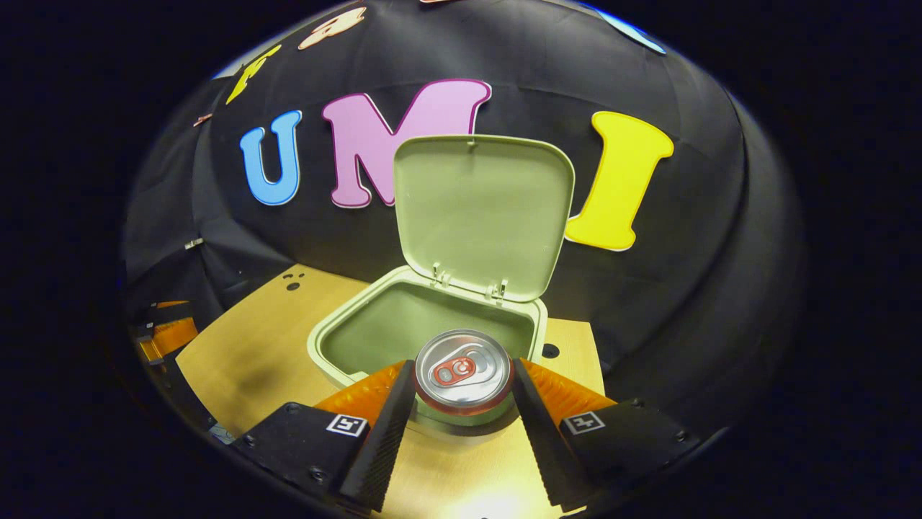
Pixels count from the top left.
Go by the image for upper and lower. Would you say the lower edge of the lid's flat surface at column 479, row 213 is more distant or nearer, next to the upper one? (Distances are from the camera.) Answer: more distant
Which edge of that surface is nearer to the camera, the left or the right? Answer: right
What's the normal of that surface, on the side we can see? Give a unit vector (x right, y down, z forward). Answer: [-0.42, 0.49, -0.76]
